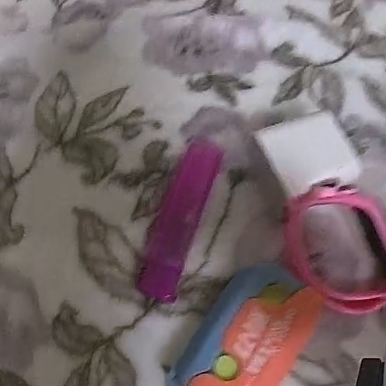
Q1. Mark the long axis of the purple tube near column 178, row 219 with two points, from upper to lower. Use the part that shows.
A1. column 209, row 142 and column 151, row 298

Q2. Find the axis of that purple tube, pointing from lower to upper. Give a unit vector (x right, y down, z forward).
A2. x=0.33, y=-0.83, z=0.44

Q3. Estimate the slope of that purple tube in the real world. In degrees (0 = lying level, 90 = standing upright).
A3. 1°

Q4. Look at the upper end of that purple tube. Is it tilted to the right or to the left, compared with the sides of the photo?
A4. to the right

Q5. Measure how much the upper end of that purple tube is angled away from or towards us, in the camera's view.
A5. 23° away from us

